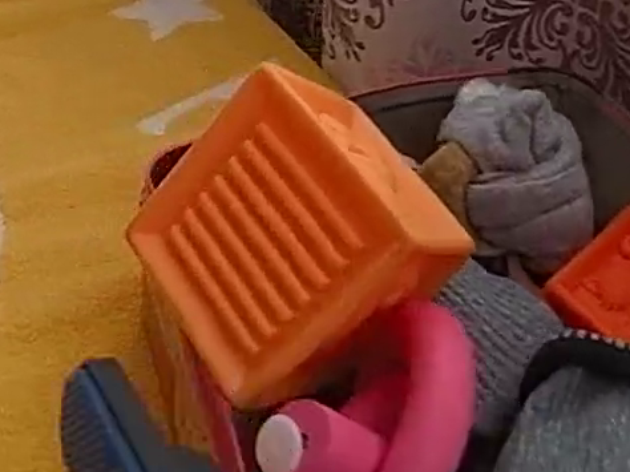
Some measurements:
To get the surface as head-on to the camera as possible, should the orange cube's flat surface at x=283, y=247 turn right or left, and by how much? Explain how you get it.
Normal (right, down, forward): [-0.44, -0.04, -0.90]
Result: turn it 28 degrees right

